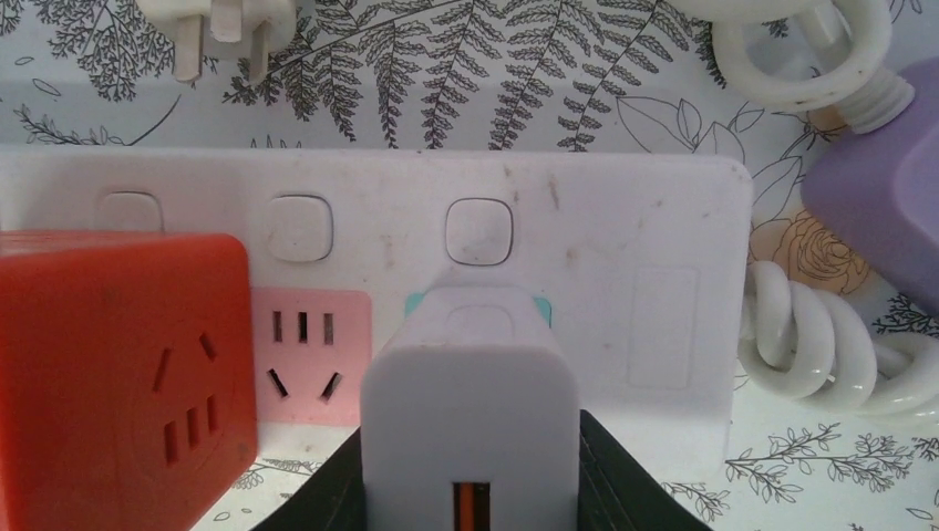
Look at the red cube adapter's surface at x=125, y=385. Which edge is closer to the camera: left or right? left
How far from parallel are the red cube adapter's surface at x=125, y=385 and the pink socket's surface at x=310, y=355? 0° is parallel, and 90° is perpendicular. 90 deg
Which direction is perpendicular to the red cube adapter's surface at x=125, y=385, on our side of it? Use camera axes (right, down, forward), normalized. x=1.00, y=0.00, z=-0.07
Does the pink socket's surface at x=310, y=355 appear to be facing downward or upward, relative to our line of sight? down
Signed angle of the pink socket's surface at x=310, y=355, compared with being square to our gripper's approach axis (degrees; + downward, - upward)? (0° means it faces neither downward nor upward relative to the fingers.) -18
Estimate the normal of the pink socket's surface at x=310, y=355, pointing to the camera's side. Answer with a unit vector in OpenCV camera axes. x=-0.07, y=0.13, z=-0.99
